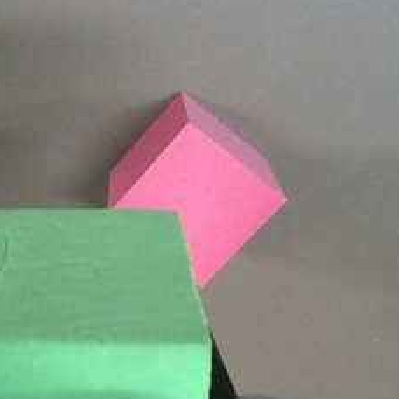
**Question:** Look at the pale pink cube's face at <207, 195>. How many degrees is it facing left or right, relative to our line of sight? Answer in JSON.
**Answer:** {"direction": "right", "degrees": 5}

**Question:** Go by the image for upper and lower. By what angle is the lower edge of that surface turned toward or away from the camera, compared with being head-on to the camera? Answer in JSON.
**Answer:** {"direction": "away", "degrees": 21}

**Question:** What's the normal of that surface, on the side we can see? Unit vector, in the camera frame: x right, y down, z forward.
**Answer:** x=0.07, y=0.36, z=-0.93

